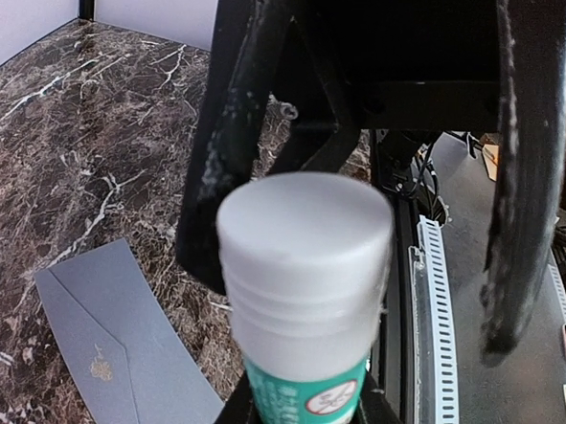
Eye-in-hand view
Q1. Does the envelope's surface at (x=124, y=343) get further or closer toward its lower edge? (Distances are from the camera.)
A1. closer

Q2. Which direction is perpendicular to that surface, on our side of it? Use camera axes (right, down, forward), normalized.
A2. (0.29, -0.59, -0.75)

